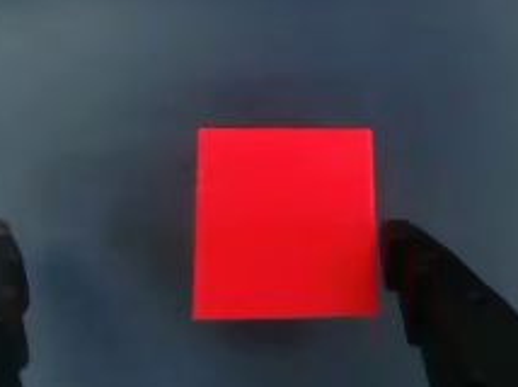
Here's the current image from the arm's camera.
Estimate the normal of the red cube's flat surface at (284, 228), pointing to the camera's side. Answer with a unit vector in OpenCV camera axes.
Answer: (0.06, -0.02, -1.00)
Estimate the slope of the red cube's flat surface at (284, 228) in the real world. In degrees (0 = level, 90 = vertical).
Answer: 1 degree.
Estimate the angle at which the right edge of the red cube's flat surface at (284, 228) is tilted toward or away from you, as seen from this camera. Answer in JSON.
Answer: {"direction": "away", "degrees": 6}
